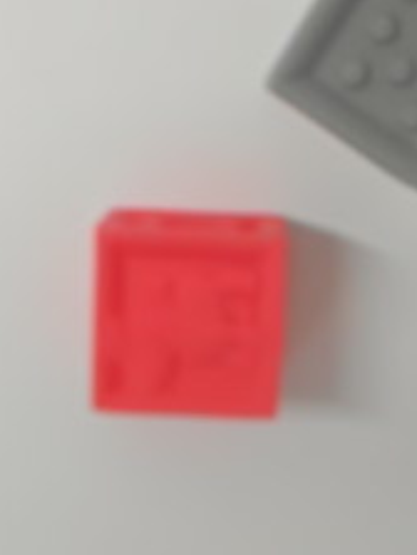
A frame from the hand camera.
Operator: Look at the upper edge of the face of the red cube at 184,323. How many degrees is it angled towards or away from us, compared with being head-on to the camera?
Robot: 6 degrees towards
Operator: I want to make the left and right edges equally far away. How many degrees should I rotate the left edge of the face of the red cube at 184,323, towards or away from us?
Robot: Turn it 1 degree towards us
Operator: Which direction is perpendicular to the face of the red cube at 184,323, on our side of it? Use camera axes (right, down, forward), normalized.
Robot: [0.01, 0.08, -1.00]
